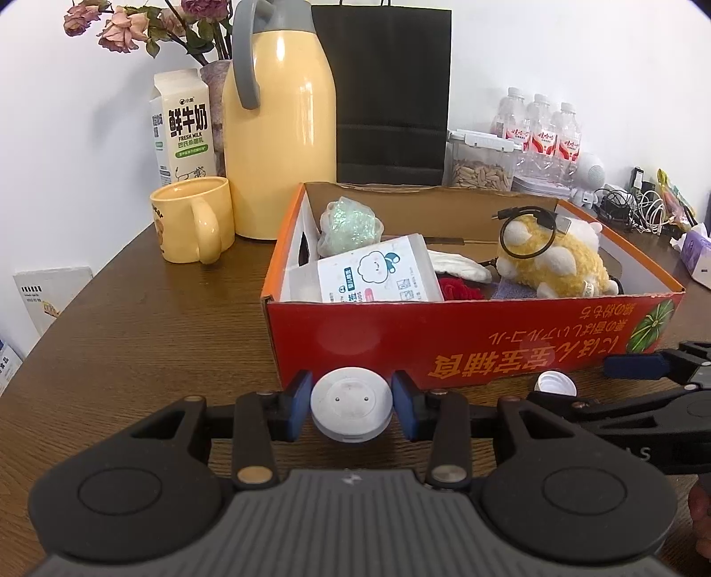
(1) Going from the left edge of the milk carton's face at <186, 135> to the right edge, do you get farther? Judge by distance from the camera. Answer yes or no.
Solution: yes
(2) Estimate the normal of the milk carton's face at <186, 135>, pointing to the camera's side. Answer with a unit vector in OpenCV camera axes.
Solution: (0.73, 0.35, -0.58)
